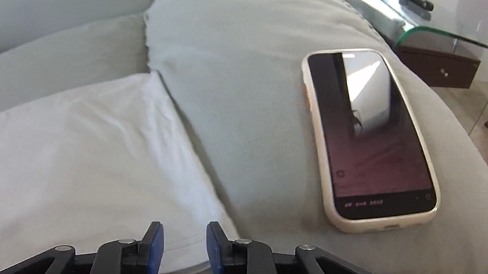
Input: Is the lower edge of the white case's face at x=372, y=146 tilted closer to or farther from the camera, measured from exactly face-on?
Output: Closer to the camera.
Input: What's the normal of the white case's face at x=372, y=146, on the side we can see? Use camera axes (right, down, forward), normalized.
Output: [-0.19, -0.59, -0.78]
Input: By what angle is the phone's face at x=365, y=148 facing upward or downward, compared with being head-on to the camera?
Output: Upward by 35°.
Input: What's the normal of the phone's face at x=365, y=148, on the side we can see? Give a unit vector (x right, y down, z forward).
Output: [-0.19, -0.59, -0.78]
